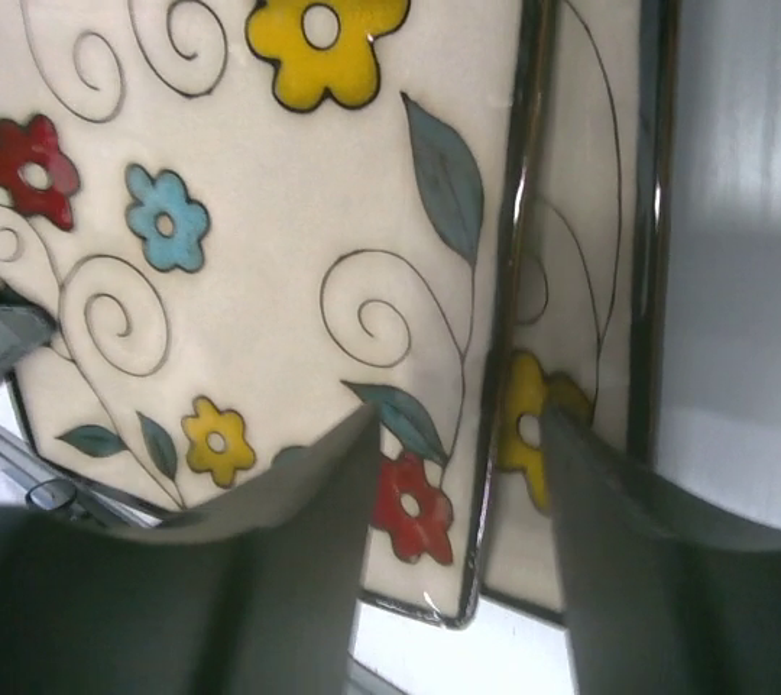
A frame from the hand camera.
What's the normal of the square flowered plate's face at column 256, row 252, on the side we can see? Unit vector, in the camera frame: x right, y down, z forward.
(-0.48, 0.30, -0.82)

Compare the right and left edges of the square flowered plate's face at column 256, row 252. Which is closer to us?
The right edge

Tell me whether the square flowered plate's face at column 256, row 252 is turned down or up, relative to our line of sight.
Down

